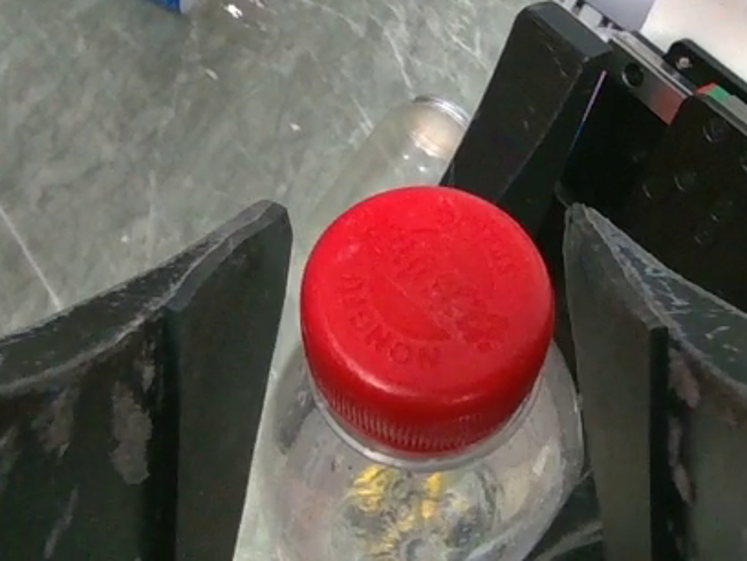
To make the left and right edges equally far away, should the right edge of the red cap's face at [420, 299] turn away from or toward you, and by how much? turn it 6 degrees toward me
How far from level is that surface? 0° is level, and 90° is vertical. 16 degrees
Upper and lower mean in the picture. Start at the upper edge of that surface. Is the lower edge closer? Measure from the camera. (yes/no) yes
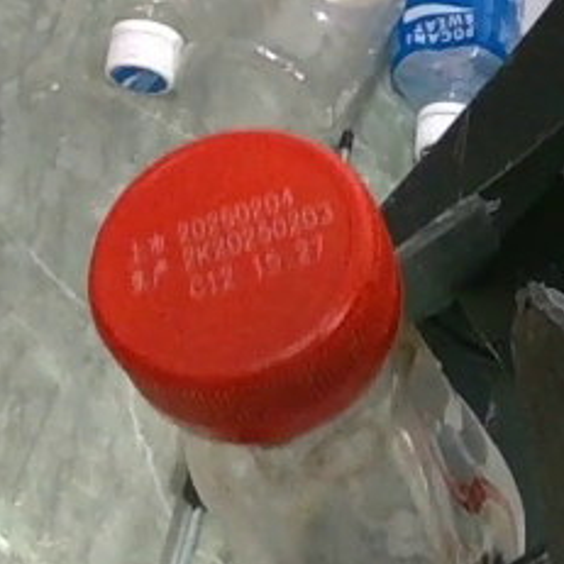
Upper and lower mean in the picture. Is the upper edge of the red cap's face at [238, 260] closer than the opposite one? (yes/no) no
